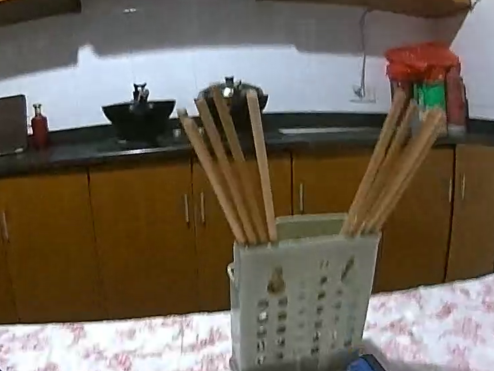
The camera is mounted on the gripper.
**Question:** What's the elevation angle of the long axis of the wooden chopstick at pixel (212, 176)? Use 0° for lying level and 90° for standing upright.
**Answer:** 60°

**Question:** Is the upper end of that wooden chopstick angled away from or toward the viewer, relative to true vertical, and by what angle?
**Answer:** toward by 24°

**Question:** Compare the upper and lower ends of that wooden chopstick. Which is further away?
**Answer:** lower

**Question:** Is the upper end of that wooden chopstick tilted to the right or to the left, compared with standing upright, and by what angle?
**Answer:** left by 20°

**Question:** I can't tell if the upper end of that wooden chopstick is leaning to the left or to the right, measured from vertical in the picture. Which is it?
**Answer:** left

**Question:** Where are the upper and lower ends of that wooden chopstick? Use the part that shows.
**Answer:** (181, 108) and (243, 244)

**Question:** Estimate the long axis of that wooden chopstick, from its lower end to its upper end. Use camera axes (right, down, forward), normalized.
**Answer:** x=-0.31, y=-0.78, z=-0.55

